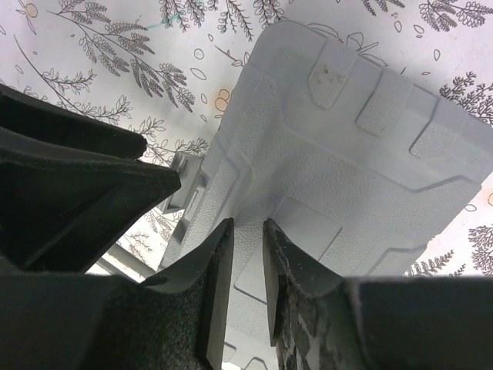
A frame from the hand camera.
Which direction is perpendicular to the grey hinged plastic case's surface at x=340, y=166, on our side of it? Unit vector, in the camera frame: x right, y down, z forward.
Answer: x=-0.18, y=0.37, z=-0.91
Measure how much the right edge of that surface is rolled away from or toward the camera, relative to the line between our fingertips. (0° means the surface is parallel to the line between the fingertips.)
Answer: toward by 10 deg
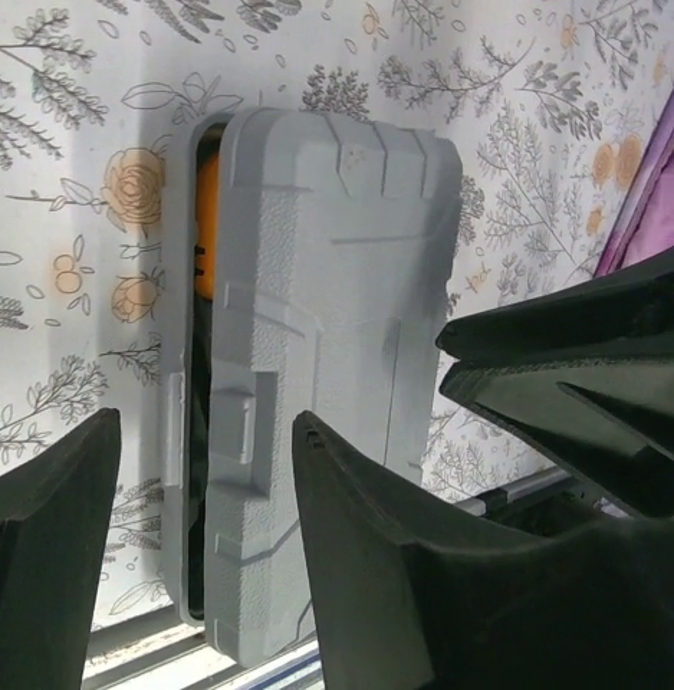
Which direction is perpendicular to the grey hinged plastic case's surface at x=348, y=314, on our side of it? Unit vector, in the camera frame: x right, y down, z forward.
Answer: x=0.79, y=0.22, z=-0.57
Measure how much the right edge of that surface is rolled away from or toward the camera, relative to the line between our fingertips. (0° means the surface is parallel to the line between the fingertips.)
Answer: away by 41 deg
